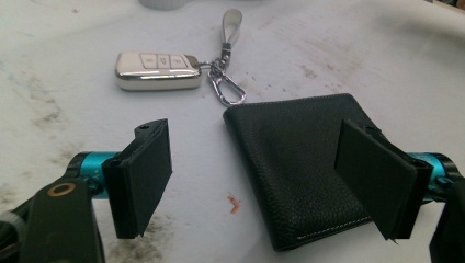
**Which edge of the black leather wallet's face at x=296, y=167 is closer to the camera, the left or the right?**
Left

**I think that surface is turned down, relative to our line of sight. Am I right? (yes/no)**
No

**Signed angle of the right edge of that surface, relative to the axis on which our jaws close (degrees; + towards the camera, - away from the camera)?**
-7

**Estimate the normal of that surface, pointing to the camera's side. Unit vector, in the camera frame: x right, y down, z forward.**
x=0.12, y=-0.63, z=-0.77

